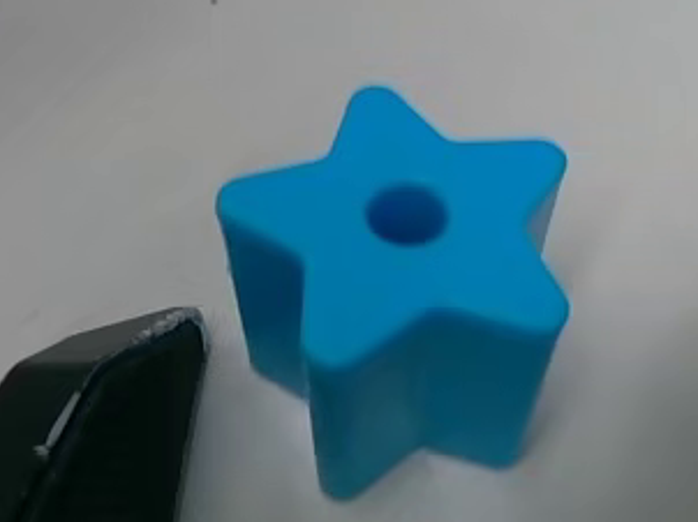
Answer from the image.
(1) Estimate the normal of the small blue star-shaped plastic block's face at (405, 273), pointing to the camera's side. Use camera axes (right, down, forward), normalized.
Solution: (-0.01, -0.66, -0.75)
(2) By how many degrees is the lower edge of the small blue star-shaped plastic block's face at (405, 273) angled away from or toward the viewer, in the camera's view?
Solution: 40 deg toward.
